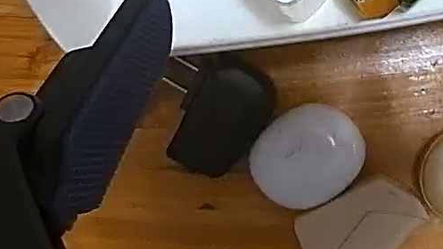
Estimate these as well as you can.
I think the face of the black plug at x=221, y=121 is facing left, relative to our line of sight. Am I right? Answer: yes
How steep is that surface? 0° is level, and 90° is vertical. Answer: 3 degrees
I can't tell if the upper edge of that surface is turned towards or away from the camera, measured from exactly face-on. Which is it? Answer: towards
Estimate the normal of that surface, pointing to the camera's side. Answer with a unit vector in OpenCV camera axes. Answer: [-0.18, 0.15, -0.97]
